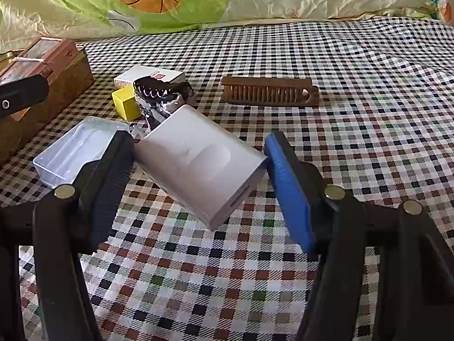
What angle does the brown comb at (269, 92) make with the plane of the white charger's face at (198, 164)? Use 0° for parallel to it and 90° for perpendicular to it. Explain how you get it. Ends: right (319, 93); left (220, 91)
Axis, left to right (right, down, forward): x=0.97, y=0.11, z=-0.20
Other normal: x=-0.03, y=-0.40, z=-0.92
Result: 6°
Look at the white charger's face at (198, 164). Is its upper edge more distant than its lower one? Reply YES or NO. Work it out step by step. Normal (right, down, forward): x=-0.03, y=-0.40, z=-0.92
Result: YES
